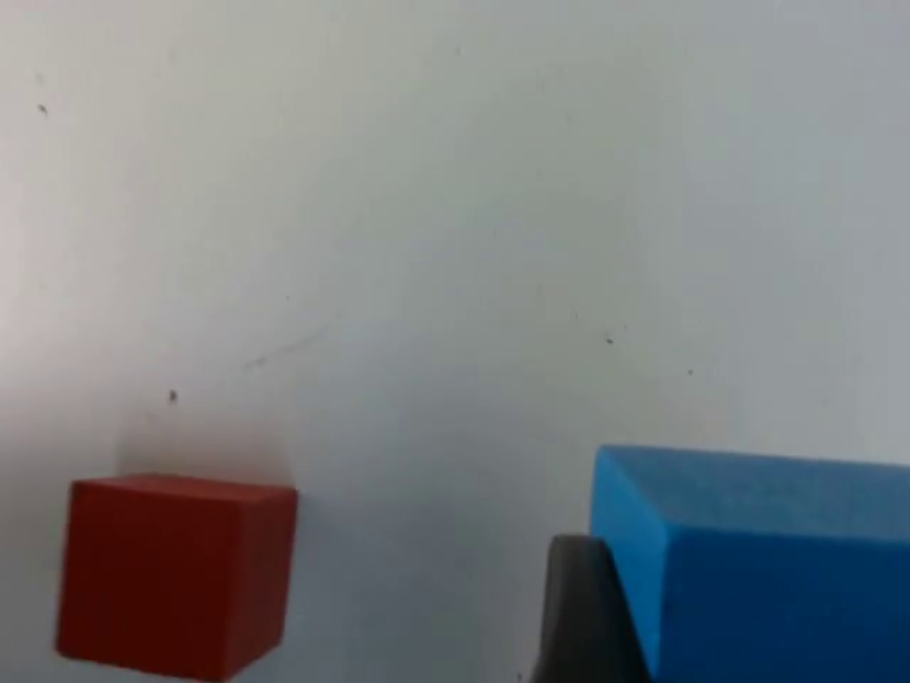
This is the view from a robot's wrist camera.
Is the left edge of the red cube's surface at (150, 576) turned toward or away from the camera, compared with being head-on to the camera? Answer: Away from the camera
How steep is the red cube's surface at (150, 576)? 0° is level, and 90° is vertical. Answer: 1 degree
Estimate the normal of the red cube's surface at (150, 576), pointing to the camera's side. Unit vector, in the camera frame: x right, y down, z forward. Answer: [-0.13, -0.07, -0.99]
